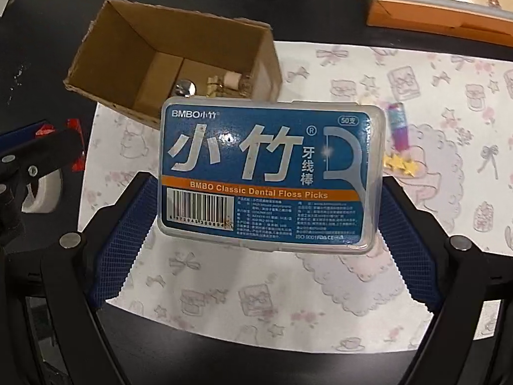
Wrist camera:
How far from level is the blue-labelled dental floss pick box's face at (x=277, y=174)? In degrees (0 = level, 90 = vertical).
10 degrees
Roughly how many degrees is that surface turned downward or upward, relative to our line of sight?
Downward by 8 degrees
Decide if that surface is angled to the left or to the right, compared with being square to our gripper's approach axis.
To the left
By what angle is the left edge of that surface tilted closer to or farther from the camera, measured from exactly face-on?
Farther from the camera by 6 degrees
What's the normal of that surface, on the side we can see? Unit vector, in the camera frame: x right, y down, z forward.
x=-0.16, y=0.19, z=-0.97
